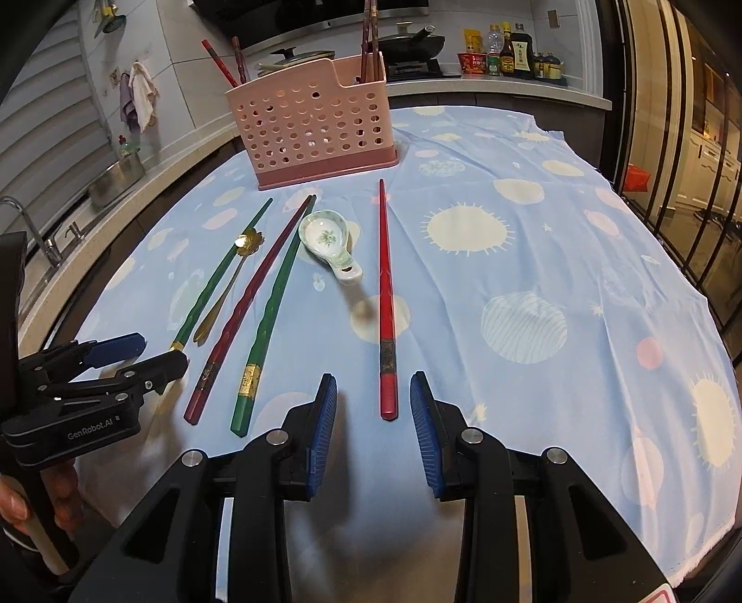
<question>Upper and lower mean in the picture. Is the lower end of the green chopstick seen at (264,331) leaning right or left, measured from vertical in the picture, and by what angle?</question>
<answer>17° left</answer>
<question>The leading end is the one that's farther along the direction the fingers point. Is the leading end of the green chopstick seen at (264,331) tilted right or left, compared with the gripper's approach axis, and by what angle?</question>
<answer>1° right</answer>
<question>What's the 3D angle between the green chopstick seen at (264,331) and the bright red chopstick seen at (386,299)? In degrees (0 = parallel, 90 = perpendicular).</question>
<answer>1°</answer>
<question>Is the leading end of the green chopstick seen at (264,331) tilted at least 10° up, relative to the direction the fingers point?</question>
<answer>yep</answer>
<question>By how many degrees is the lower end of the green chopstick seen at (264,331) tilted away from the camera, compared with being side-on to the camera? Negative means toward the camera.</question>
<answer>-40</answer>
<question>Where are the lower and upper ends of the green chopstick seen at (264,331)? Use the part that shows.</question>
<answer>(237,435) and (300,230)</answer>
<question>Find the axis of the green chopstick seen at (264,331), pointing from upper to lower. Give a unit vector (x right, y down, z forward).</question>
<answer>x=-0.02, y=0.72, z=-0.70</answer>
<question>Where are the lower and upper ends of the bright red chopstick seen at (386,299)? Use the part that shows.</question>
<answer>(389,420) and (380,179)</answer>
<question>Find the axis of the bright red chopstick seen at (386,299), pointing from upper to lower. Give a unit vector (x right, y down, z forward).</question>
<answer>x=-0.01, y=0.73, z=-0.69</answer>
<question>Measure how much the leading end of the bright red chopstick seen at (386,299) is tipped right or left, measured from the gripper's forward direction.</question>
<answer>0°</answer>
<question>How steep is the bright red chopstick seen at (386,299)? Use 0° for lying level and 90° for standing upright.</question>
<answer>1°</answer>
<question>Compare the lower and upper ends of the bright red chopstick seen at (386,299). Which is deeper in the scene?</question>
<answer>the upper end</answer>
